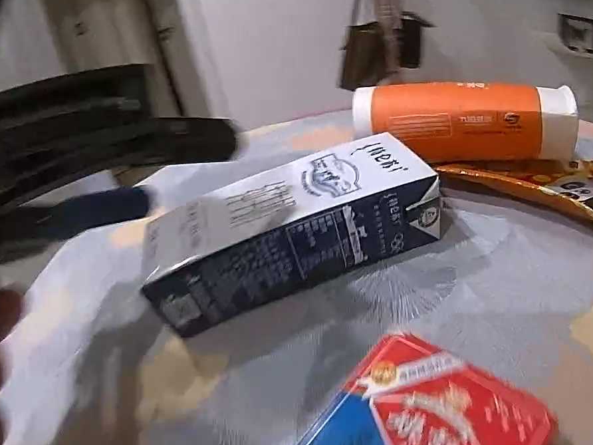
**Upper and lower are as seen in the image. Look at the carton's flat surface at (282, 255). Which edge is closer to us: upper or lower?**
The upper edge

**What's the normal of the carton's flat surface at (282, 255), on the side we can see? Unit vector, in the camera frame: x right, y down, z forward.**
(0.24, 0.47, -0.85)

